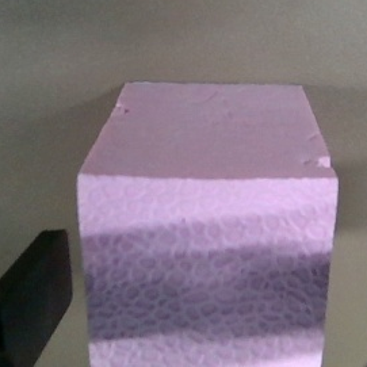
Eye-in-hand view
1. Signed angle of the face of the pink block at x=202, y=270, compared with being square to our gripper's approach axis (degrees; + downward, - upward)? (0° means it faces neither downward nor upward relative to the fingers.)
9
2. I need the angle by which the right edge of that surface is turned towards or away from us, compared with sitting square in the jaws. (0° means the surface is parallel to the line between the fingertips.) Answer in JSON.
{"direction": "away", "degrees": 3}
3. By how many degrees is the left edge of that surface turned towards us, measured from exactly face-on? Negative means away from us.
-3
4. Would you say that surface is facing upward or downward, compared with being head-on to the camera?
Down.
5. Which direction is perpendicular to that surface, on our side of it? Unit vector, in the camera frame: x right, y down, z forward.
(-0.07, 0.50, -0.86)
